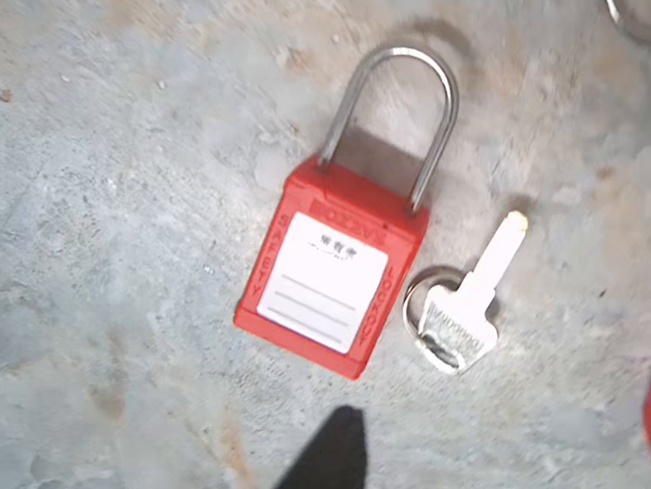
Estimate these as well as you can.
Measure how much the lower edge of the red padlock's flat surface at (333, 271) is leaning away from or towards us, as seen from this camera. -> 26 deg away.
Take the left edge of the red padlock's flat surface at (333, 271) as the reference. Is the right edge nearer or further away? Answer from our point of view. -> Nearer.
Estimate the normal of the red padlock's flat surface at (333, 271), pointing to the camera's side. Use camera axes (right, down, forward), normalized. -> x=-0.29, y=0.39, z=-0.88
